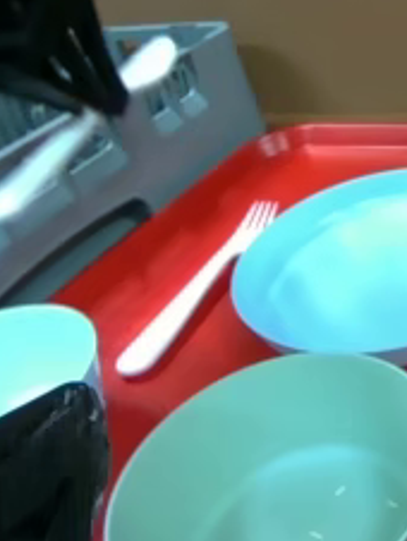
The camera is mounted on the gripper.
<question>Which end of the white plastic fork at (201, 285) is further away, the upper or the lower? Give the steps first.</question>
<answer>Ends: upper (272, 201); lower (123, 376)
Axis, lower to upper (right, down, forward): [0.48, -0.58, 0.66]
Result: upper</answer>
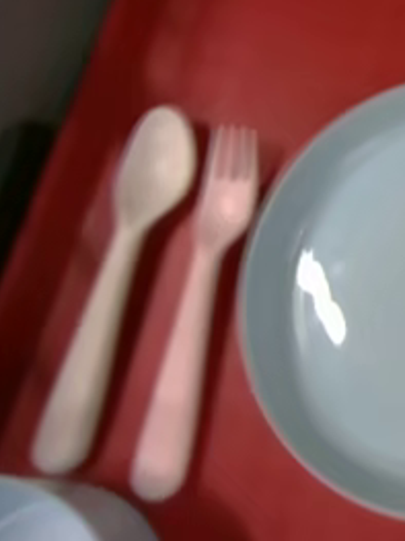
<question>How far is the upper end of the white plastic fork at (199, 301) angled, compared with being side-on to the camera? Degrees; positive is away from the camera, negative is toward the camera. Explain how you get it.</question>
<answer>Ends: upper (244, 128); lower (148, 501)
Axis, lower to upper (right, down, forward): [0.19, -0.98, 0.00]
Result: -2</answer>
